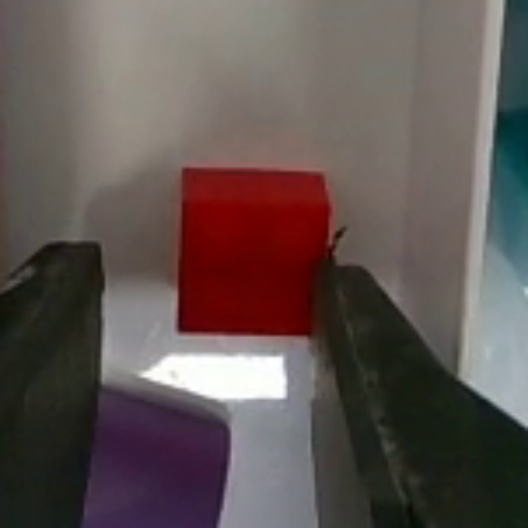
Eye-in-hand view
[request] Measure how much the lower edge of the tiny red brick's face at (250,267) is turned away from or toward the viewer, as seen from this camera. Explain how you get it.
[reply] Normal (right, down, forward): x=-0.03, y=0.37, z=-0.93
Result: 22 degrees away from the viewer
